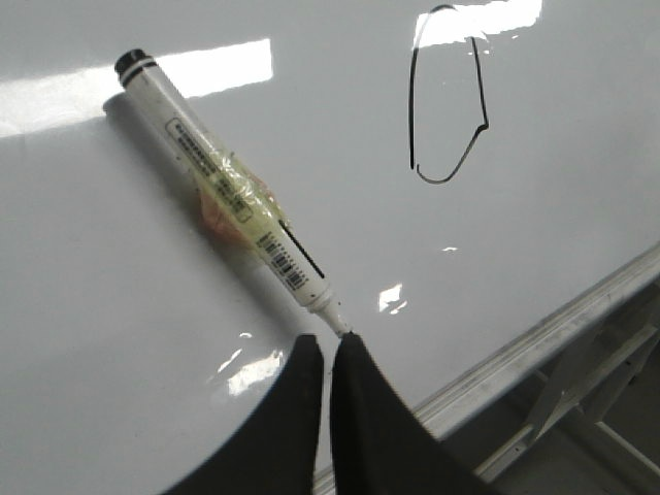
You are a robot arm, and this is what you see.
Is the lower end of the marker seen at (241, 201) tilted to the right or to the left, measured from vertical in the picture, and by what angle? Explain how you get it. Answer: Ends: lower (346, 333); upper (124, 54)
Result: right by 39°
